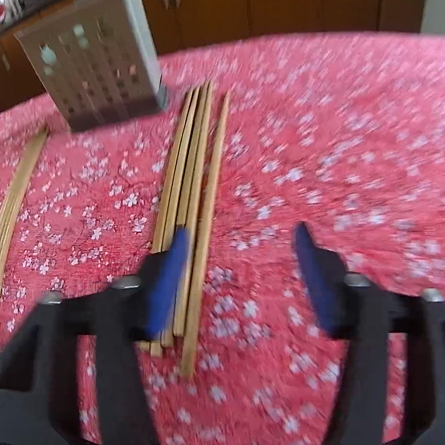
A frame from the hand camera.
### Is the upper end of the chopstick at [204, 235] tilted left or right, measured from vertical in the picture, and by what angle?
right by 8 deg

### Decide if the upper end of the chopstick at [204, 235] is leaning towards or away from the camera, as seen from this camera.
away

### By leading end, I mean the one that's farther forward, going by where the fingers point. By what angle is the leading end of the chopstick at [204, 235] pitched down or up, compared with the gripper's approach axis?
up by 34 deg

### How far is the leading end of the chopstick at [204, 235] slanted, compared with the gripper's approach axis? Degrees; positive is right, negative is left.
4

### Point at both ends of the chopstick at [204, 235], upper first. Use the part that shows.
[227, 92] and [186, 376]

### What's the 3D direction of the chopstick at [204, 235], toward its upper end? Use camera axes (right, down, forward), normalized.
(0.10, -0.88, 0.47)

